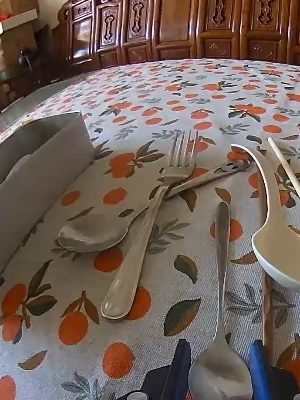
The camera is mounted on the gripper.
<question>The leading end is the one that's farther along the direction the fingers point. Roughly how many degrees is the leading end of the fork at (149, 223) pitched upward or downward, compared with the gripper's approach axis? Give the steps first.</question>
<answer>Ends: upper (195, 131); lower (111, 319)
Axis, lower to upper (right, down, forward): x=0.32, y=-0.66, z=0.68
Fingers: x=0.25, y=0.05, z=0.97
Result: upward by 44 degrees</answer>
